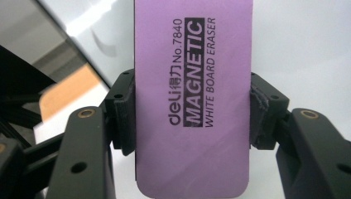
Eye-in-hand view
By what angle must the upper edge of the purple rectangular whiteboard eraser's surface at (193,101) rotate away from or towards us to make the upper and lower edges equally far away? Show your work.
Normal (right, down, forward): [0.00, 0.04, -1.00]
Result: Turn it away from us by 3°.
